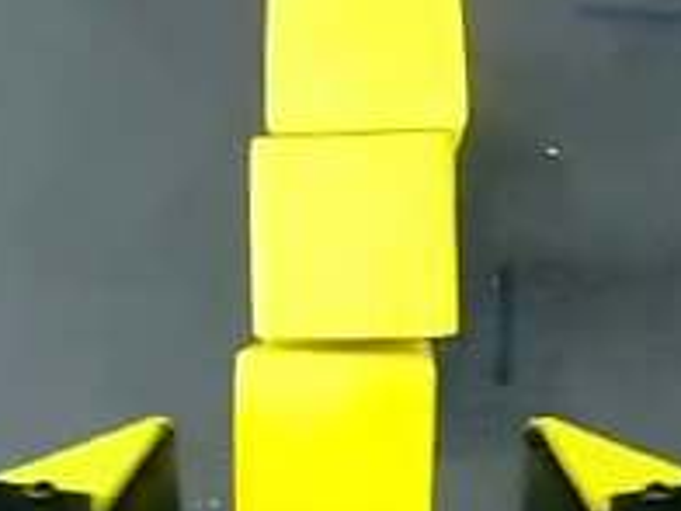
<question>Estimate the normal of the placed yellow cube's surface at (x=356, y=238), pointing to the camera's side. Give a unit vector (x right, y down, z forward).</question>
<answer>x=-0.08, y=-0.01, z=-1.00</answer>
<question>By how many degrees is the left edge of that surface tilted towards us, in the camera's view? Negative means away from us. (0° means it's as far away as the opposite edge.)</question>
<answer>-3</answer>
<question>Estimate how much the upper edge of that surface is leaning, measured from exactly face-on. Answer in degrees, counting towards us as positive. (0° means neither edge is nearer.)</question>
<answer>-2</answer>
